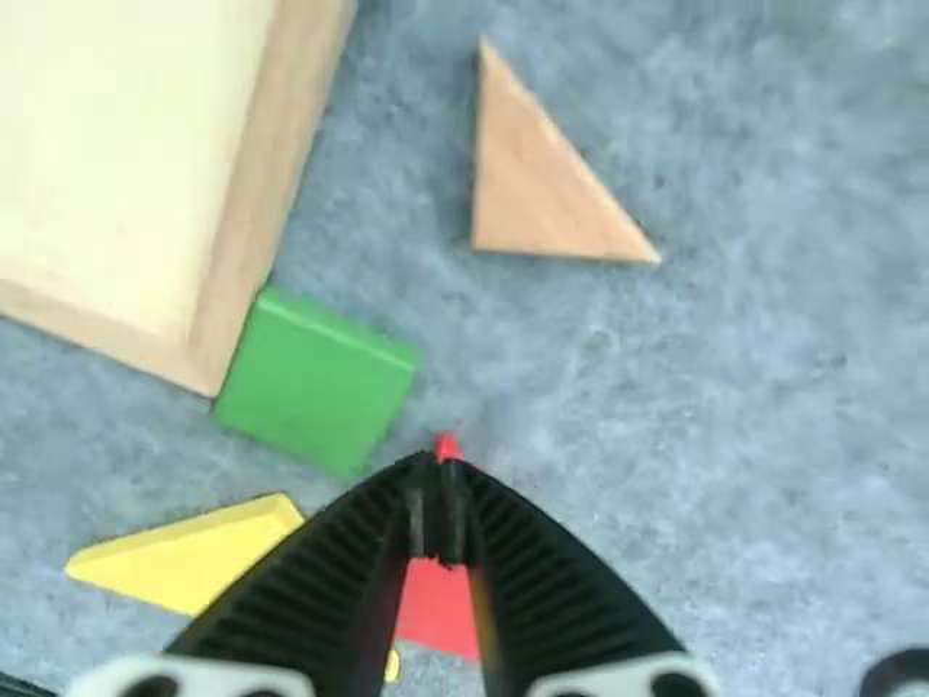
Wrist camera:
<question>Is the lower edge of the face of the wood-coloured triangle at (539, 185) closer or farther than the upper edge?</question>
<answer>Farther</answer>
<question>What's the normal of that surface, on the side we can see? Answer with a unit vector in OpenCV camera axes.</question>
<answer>[-0.10, 0.49, -0.87]</answer>
